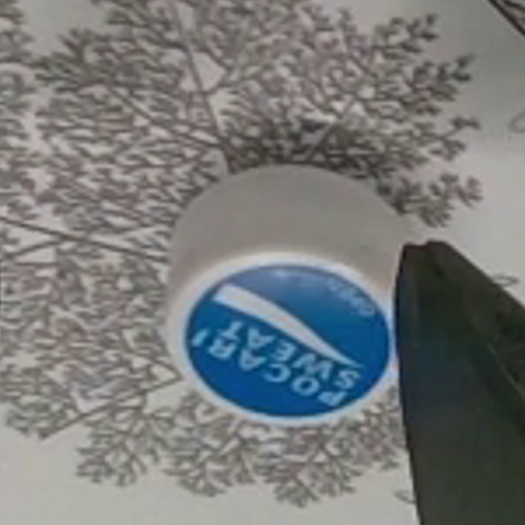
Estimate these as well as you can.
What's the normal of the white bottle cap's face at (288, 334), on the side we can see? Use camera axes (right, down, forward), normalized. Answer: [-0.04, 0.65, -0.76]
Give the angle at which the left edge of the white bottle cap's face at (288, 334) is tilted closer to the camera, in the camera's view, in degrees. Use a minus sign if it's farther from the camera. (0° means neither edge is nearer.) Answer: -2
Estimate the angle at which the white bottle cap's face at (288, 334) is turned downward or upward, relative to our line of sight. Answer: Down by 43 deg.
